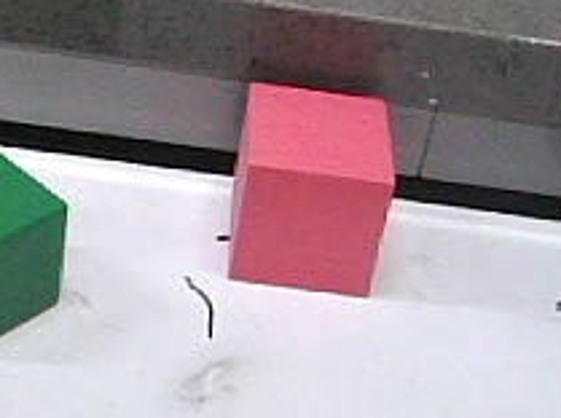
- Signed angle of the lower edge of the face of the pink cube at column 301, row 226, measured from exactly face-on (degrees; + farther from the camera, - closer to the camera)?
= 40
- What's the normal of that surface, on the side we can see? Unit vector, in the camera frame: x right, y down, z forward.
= [-0.02, 0.63, -0.78]
